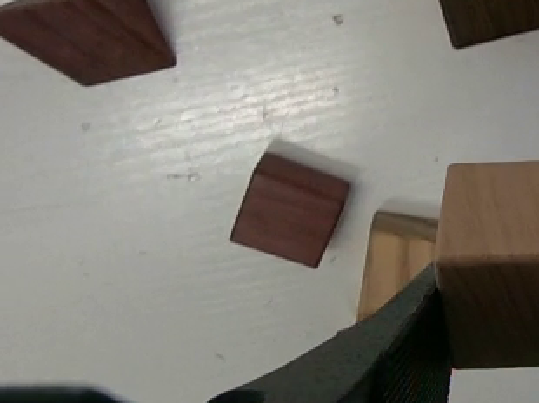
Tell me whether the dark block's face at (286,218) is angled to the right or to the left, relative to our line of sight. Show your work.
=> Normal (right, down, forward): x=-0.21, y=0.46, z=-0.86
Result: Left.
